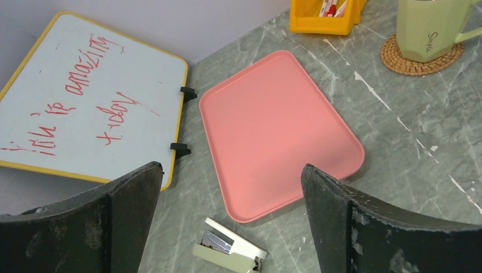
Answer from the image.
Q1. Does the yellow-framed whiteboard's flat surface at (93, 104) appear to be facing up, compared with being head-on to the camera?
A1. Yes.

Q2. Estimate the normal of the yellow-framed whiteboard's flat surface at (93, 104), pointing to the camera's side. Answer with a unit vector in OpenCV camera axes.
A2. [0.52, -0.48, -0.71]

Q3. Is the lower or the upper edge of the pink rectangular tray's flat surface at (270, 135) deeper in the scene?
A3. The upper edge.

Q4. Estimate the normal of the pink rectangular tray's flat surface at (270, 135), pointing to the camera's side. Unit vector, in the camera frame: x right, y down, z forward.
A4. [-0.41, -0.49, -0.77]

